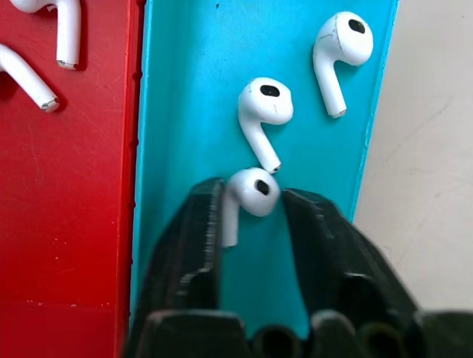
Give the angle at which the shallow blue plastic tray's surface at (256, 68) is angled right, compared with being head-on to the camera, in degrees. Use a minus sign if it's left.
7
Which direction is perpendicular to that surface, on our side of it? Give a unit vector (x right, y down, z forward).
[0.05, 0.08, -1.00]
